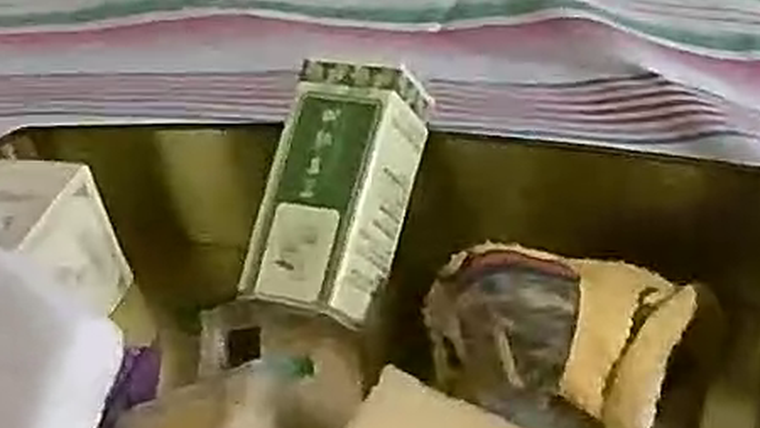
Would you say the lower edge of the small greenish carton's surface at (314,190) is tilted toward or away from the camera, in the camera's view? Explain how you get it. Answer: Normal (right, down, forward): [-0.32, -0.32, -0.89]
Result: toward the camera
